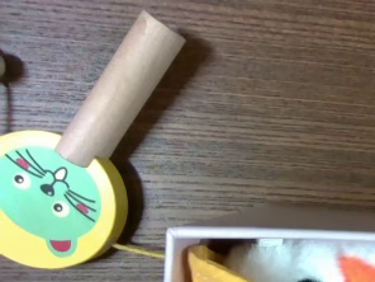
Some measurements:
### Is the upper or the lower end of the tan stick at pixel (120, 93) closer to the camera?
The upper end

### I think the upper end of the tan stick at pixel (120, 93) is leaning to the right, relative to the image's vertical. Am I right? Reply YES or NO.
YES

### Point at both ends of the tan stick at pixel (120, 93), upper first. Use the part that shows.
(164, 24) and (74, 163)

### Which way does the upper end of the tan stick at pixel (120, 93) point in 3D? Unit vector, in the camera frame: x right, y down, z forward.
[0.52, -0.82, -0.22]

